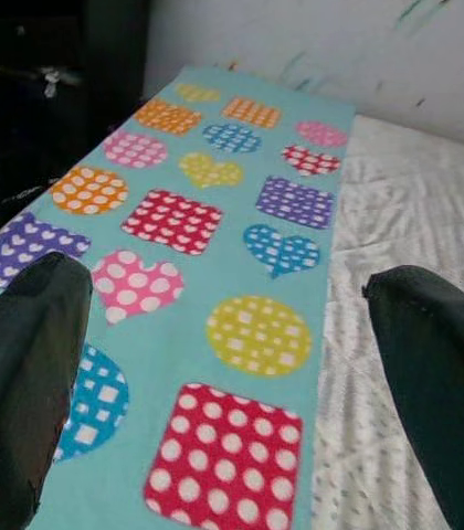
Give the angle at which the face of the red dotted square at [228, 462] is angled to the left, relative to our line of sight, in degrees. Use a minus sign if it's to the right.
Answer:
-14
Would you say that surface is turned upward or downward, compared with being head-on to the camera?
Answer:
up
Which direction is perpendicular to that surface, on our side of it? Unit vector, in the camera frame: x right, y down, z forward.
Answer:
x=0.21, y=-0.75, z=-0.62
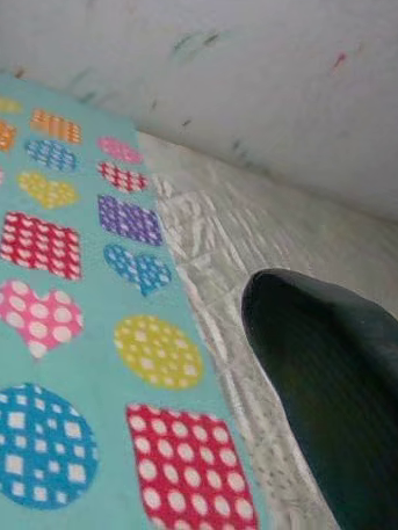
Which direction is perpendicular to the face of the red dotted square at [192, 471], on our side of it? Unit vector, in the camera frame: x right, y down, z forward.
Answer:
x=0.47, y=-0.76, z=-0.45
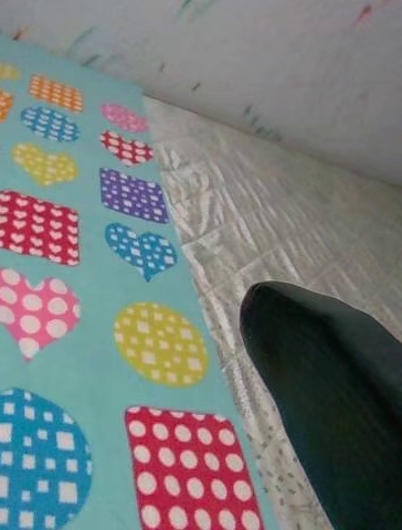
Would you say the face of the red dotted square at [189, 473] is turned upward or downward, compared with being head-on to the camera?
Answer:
up
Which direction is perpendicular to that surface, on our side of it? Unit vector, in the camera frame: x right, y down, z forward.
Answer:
x=0.48, y=-0.71, z=-0.51
